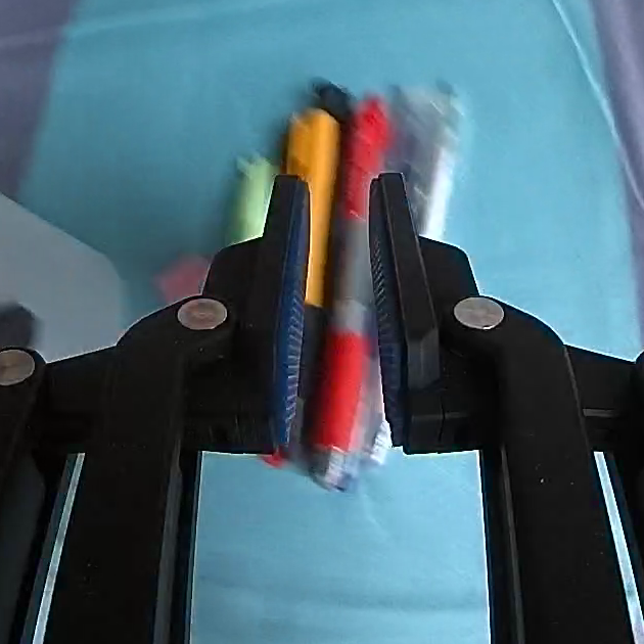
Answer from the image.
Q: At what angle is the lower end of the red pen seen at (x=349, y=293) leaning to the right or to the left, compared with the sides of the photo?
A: 5 degrees to the left
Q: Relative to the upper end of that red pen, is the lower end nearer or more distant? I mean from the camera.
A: nearer
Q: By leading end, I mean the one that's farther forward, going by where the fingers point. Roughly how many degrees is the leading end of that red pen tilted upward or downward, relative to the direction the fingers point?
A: 37 degrees upward
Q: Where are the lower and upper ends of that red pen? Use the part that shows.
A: (x=331, y=488) and (x=364, y=96)
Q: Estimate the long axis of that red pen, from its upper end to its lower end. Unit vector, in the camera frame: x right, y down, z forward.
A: (-0.10, 0.98, -0.19)
